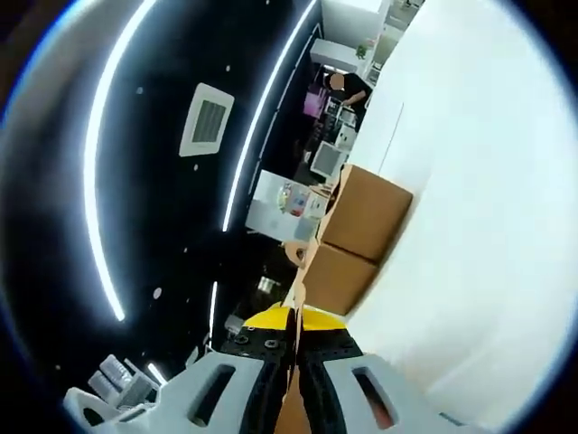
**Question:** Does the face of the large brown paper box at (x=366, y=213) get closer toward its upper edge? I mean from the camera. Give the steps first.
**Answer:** Normal (right, down, forward): [-0.17, 0.27, -0.95]
Result: yep

